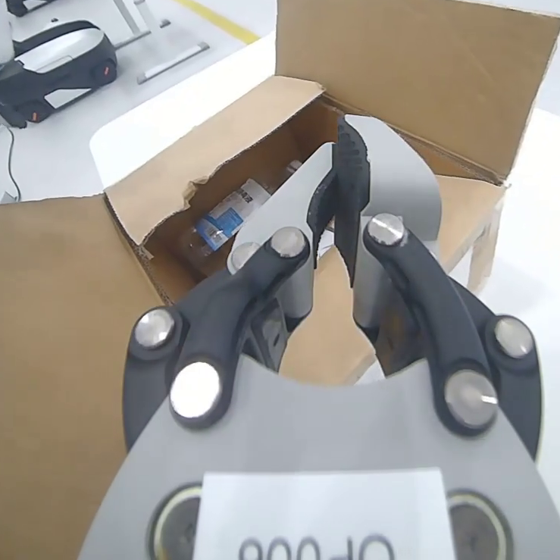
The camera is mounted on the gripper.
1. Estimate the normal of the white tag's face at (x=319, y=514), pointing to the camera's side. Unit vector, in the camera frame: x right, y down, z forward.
x=-0.11, y=-0.52, z=-0.85
